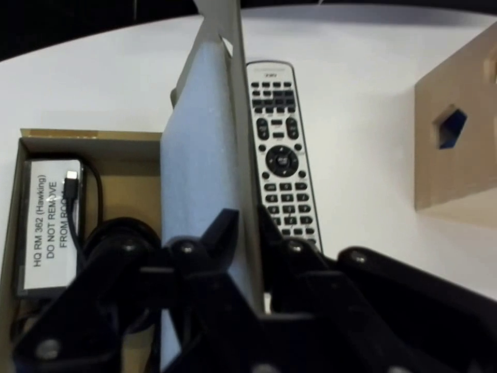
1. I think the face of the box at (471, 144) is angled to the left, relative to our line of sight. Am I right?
Yes
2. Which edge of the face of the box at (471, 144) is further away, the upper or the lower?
Upper
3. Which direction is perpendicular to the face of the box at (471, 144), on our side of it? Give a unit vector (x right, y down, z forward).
[-0.95, -0.20, -0.25]
